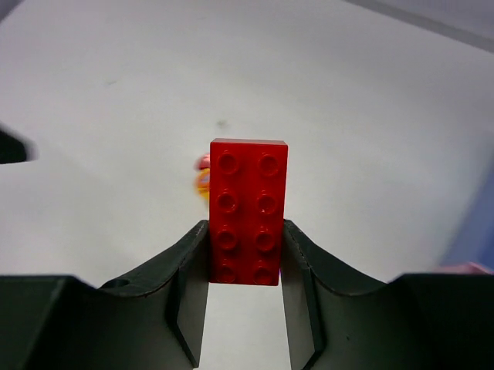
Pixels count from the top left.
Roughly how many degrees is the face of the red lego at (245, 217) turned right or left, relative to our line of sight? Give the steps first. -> Normal (right, down, forward): [-0.01, 0.18, -0.98]
Result: 1° left
